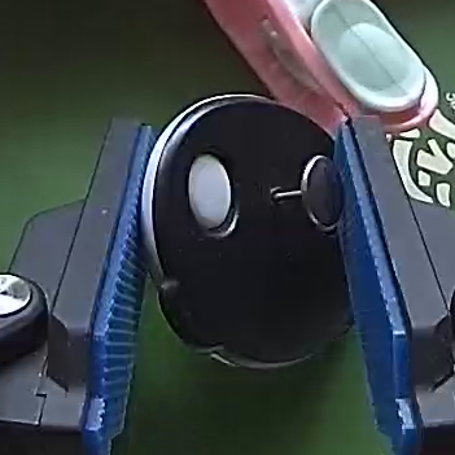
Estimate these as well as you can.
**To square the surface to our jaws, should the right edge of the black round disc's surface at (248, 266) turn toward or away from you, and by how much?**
Turn it toward me by 26°.

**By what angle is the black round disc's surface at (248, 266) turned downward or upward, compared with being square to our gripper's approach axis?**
Up by 27°.

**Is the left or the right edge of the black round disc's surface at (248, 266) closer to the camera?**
Left.

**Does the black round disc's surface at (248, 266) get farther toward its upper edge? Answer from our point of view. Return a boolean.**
False

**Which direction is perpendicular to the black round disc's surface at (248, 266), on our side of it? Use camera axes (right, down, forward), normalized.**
(0.44, 0.14, -0.89)

